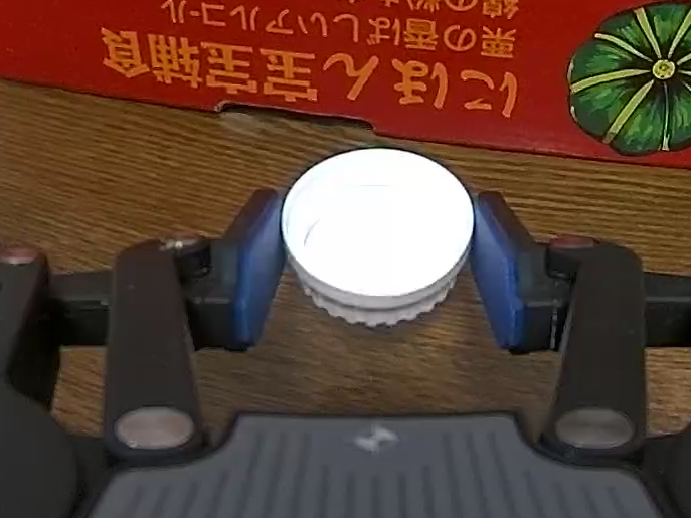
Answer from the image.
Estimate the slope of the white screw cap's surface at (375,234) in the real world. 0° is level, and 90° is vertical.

10°

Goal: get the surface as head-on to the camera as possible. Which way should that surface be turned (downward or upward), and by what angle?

turn it 37° down

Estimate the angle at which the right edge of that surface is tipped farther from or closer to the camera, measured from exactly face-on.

1° closer

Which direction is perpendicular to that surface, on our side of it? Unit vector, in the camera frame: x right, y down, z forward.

(-0.04, -0.58, -0.82)

